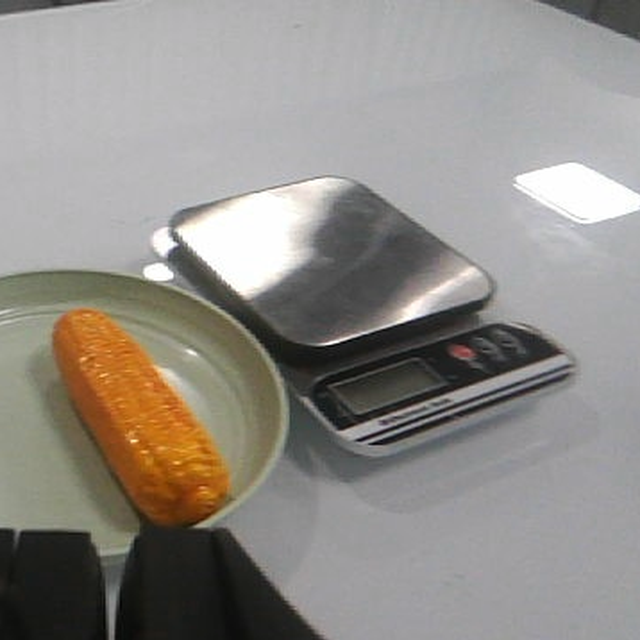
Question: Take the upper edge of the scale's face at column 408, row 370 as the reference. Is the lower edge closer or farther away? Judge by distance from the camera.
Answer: closer

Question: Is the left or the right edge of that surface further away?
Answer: right

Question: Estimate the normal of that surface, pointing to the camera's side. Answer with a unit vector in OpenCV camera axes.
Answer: x=0.23, y=-0.74, z=-0.63

